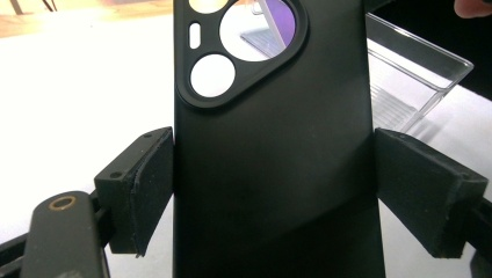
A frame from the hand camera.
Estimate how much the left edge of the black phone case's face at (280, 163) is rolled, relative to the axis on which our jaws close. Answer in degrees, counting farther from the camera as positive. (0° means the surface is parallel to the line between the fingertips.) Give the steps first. Normal (right, down, forward): [-0.04, -0.08, -1.00]
Line between the fingertips: [1.00, 0.00, 0.00]
Result: 2
